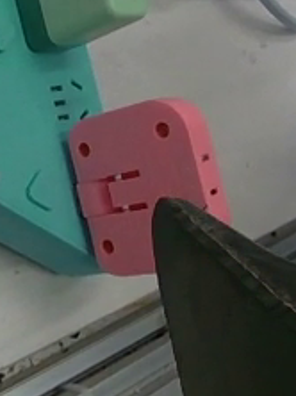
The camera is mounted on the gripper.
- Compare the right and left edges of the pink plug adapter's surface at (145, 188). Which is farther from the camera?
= Left
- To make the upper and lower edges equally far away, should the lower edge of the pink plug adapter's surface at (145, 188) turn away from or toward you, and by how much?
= Turn it toward me by 10 degrees
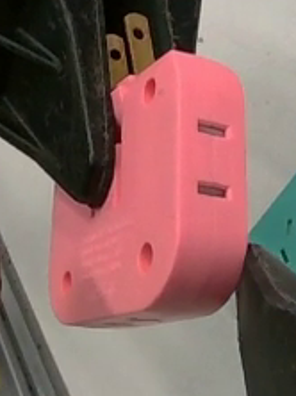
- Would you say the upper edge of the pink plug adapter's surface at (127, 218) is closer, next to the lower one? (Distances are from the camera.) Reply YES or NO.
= NO
